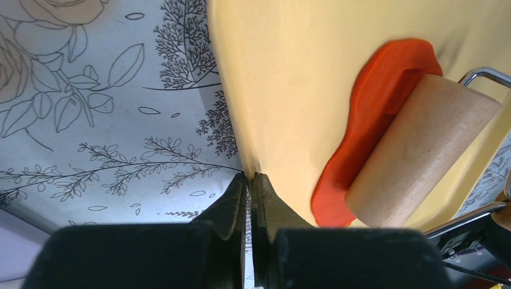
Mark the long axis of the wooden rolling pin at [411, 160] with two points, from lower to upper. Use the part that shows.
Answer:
[363, 222] and [466, 87]
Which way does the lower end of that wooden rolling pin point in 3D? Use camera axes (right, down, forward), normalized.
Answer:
[-0.35, 0.83, 0.43]
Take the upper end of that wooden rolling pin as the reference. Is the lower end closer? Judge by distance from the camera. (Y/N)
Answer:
N
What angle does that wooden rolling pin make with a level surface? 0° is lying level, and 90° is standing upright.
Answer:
2 degrees.
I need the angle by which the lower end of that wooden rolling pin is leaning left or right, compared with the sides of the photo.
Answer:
37 degrees left.
